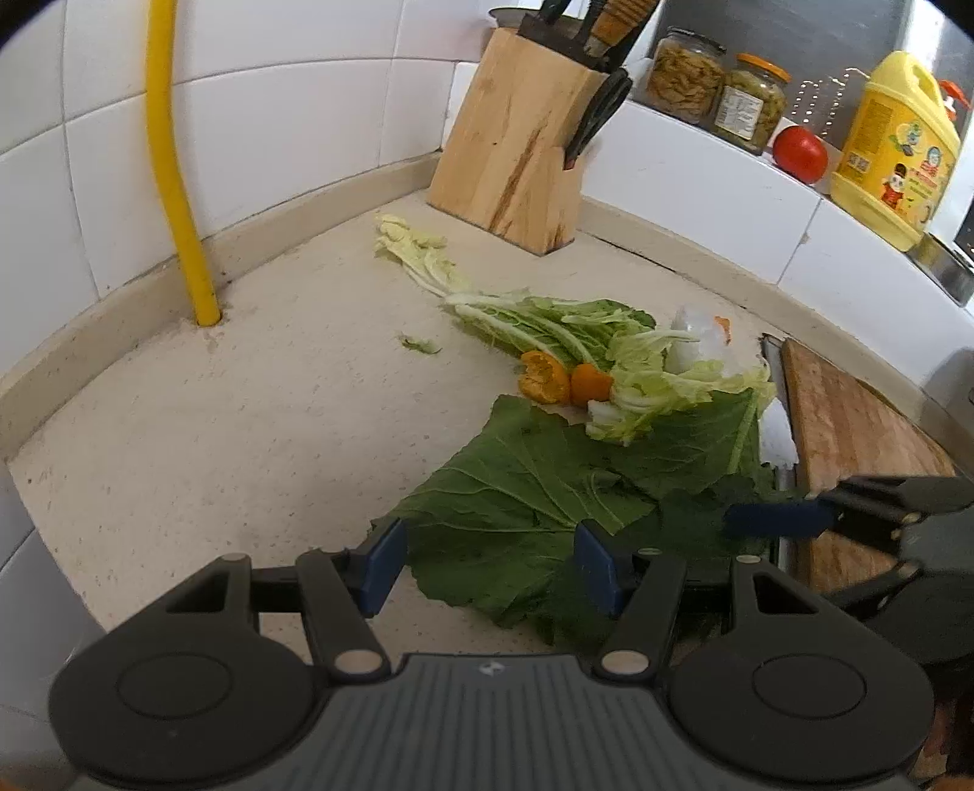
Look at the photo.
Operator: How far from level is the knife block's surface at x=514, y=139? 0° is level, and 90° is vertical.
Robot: 90 degrees
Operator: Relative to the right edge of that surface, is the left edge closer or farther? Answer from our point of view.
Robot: farther
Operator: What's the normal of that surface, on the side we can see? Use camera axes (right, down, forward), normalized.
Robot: x=-0.58, y=0.49, z=-0.66
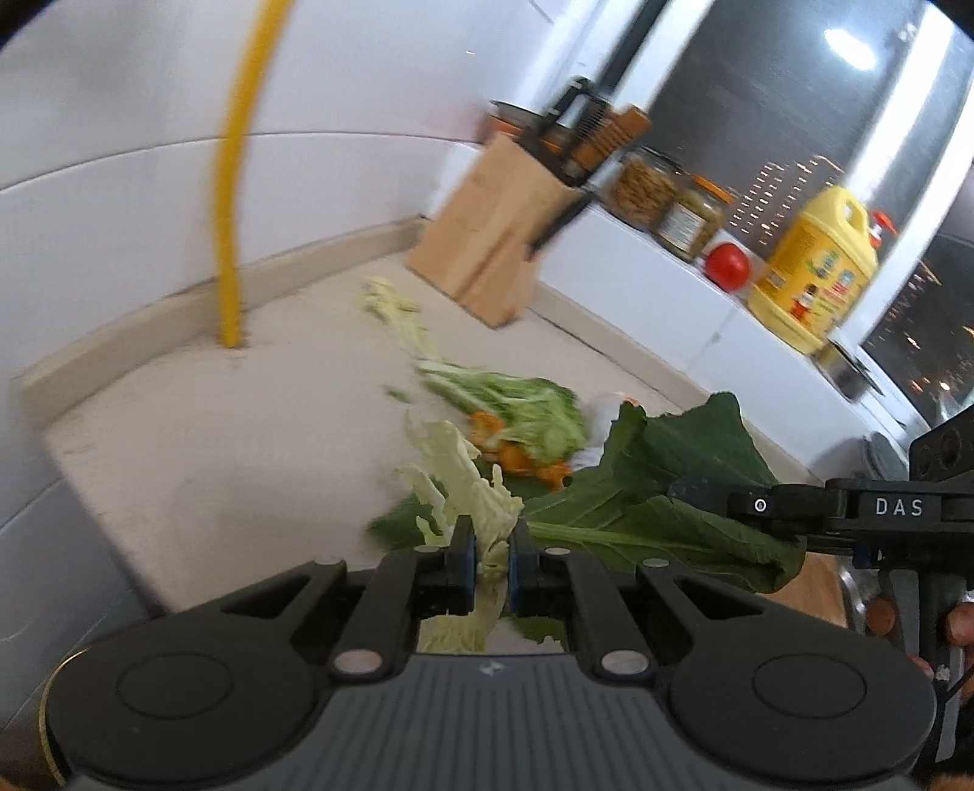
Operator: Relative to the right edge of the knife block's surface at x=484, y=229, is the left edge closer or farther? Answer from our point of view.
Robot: farther
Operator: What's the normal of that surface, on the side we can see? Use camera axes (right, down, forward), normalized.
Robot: x=-0.51, y=0.34, z=-0.79
